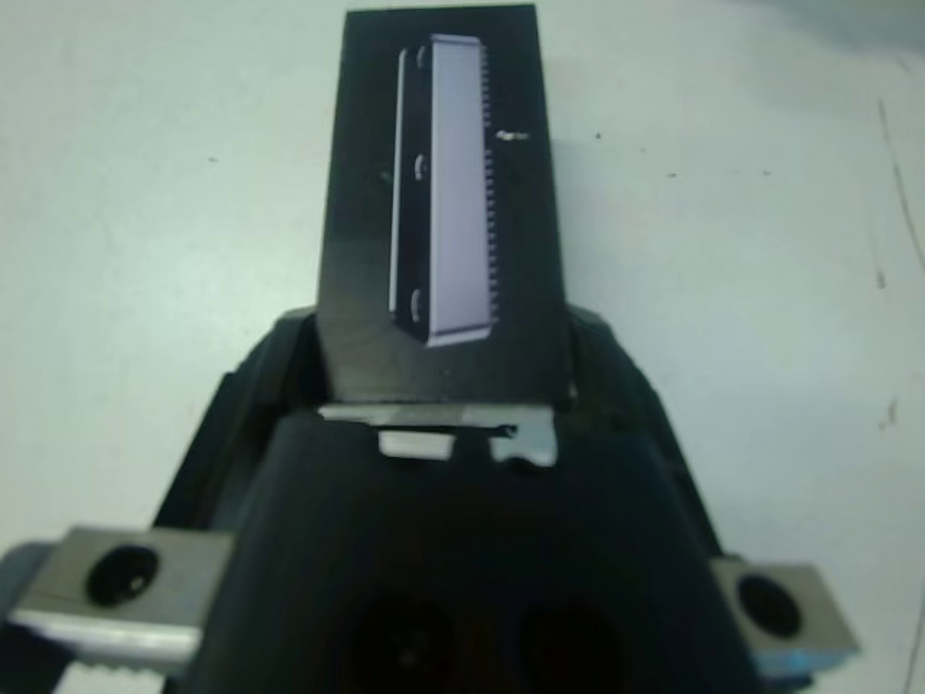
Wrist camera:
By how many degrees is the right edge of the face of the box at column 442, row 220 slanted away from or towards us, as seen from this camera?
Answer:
3° towards
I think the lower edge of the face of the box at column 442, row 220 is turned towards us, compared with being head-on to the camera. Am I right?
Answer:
yes
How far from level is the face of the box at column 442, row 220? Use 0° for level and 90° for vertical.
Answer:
5°
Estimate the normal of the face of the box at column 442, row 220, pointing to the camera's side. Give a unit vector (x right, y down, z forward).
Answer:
x=0.00, y=-0.25, z=-0.97
